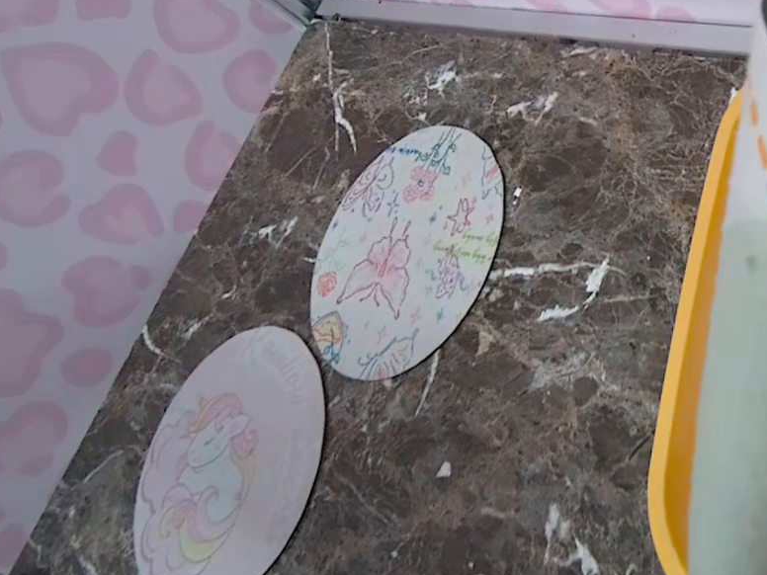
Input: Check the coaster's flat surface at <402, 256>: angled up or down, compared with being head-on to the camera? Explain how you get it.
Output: Normal (right, down, forward): [-0.70, -0.30, -0.64]
Result: up
